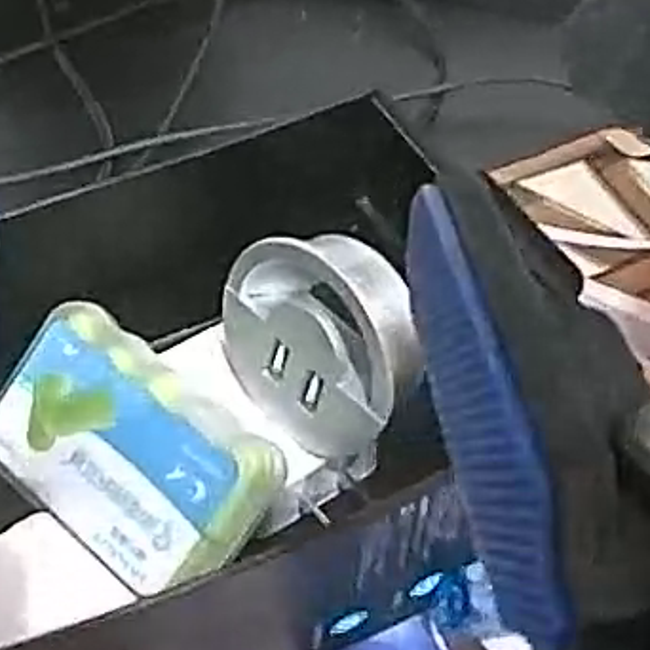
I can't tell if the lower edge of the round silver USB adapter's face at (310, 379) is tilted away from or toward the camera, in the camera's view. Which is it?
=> away
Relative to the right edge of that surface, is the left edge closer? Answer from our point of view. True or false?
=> false
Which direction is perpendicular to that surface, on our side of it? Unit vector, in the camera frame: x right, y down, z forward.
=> x=-0.65, y=0.43, z=-0.63
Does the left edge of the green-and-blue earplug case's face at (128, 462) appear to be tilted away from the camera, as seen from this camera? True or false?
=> true
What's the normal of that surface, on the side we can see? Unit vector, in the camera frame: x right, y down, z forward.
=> x=-0.39, y=-0.22, z=-0.89
